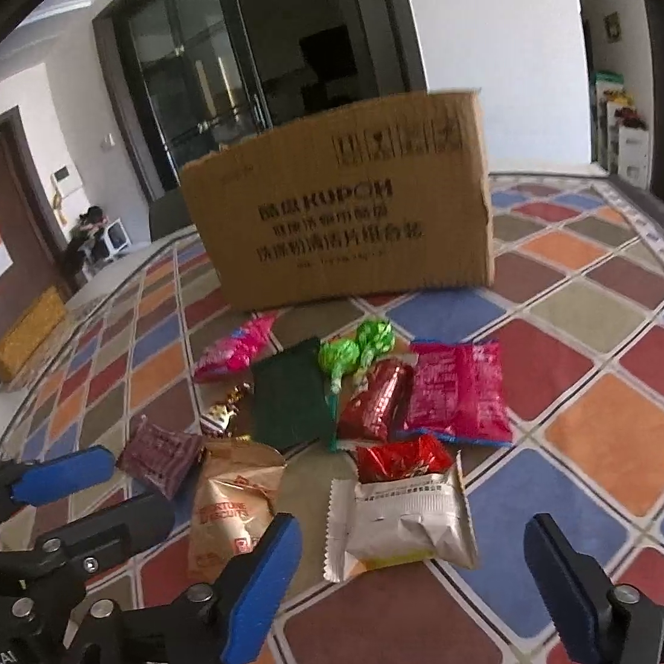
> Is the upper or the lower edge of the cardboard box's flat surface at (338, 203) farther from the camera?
the lower edge
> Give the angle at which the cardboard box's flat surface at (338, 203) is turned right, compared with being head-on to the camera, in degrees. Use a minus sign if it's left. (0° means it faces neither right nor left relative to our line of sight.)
-17
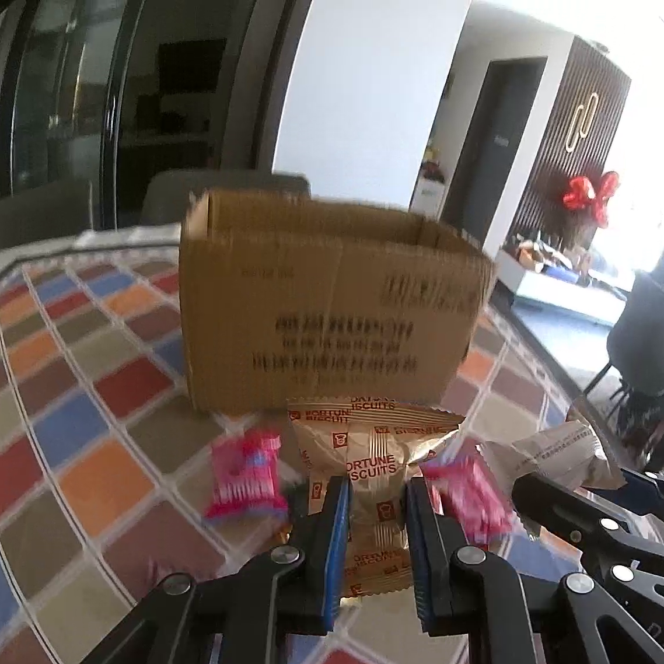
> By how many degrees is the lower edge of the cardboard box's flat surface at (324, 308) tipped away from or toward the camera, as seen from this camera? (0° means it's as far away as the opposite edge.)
away from the camera by 31 degrees
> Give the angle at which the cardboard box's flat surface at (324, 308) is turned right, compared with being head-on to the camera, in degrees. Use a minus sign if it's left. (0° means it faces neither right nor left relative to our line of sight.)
10
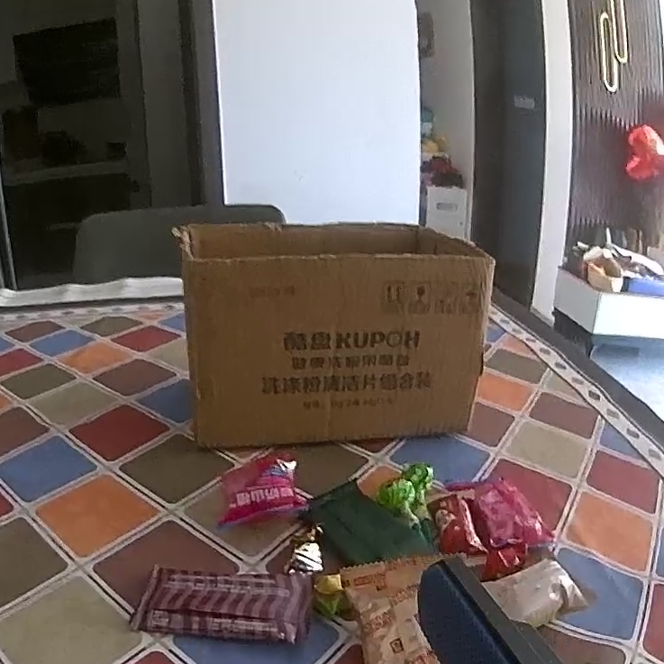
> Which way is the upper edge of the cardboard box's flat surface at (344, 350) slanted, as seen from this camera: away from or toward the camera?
toward the camera
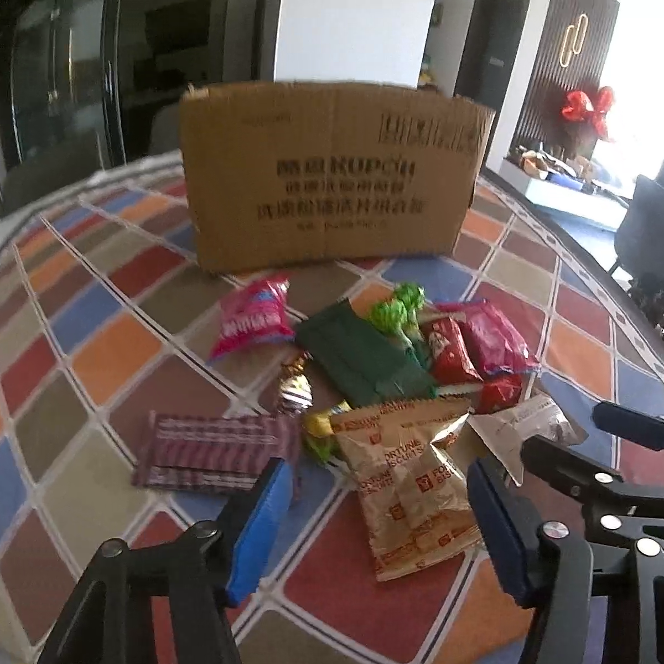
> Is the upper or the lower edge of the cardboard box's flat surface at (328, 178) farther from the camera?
the lower edge
